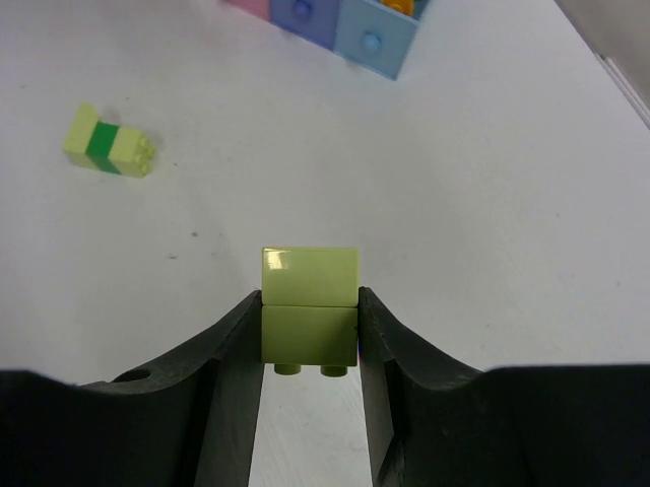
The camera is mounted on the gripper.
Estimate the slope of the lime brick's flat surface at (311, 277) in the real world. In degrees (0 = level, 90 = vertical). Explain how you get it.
Normal (right, down, forward): [-0.06, -0.02, -1.00]
Up: [0.11, -0.28, -0.95]
Result: 18°

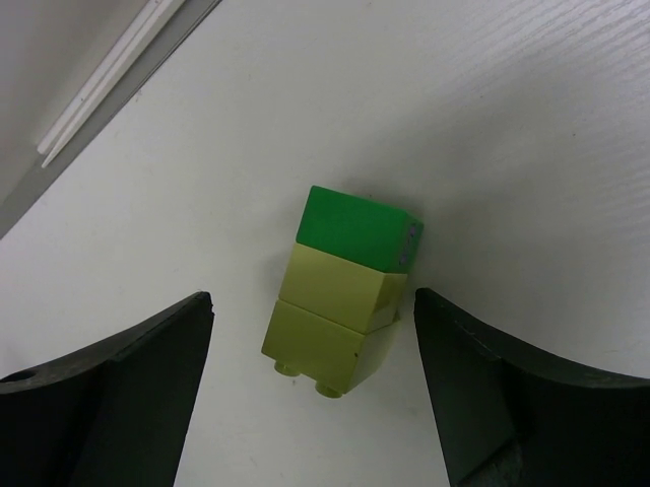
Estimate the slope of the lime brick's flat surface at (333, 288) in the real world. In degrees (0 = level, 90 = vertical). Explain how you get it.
Normal (right, down, forward): [-0.37, -0.03, -0.93]
Up: [-0.49, 0.28, -0.82]
Result: 20°

